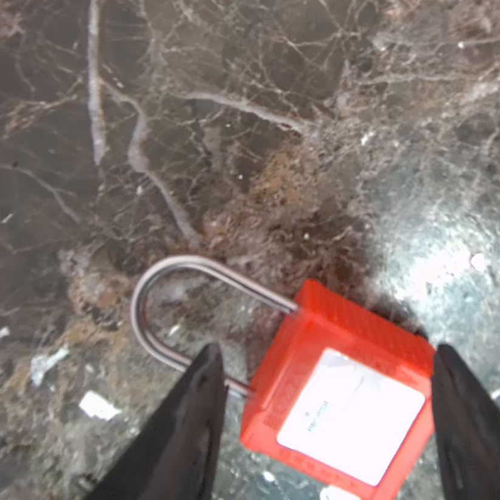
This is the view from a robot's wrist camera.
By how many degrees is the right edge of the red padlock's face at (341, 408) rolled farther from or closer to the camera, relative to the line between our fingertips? 3° farther
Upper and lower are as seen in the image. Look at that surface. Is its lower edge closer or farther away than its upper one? farther away
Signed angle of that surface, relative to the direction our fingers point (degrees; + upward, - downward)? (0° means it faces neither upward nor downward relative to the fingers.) 20
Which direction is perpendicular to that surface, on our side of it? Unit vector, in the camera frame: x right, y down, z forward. (-0.11, 0.36, -0.93)
